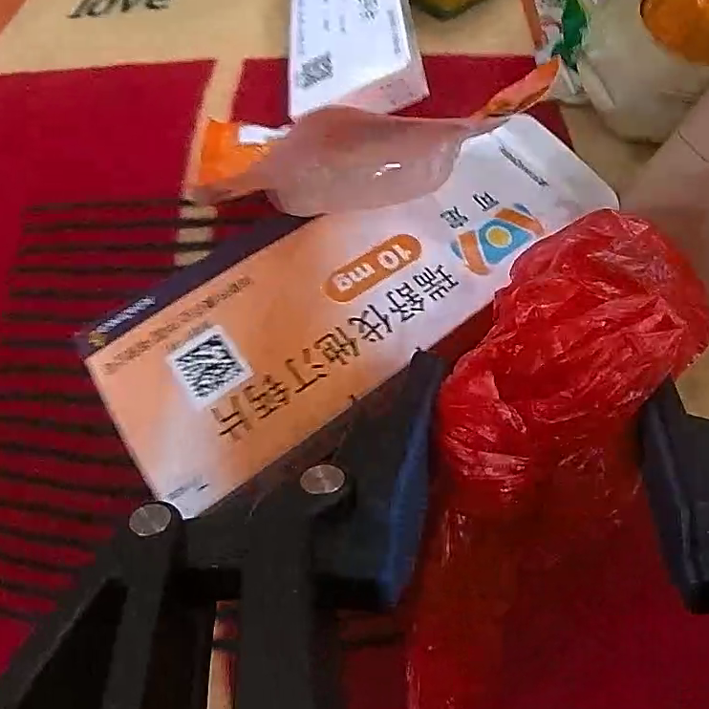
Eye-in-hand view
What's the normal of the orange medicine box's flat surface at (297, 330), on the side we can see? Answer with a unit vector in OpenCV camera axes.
(0.00, -0.42, -0.91)
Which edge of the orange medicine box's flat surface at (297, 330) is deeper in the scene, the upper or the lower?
upper
